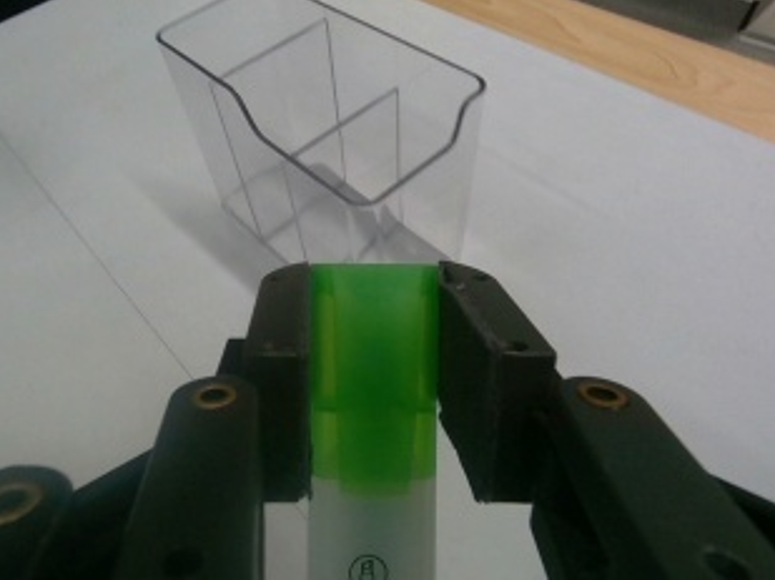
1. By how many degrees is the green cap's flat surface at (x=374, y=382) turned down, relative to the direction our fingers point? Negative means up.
-18
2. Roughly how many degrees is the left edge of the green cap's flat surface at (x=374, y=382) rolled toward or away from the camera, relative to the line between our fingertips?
2 degrees away from the camera
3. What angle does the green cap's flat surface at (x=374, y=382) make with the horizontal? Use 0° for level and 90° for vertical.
35 degrees
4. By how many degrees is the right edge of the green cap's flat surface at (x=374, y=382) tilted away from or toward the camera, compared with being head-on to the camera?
4 degrees away from the camera
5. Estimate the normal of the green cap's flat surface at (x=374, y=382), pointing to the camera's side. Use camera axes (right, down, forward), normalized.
(0.09, 0.01, -1.00)
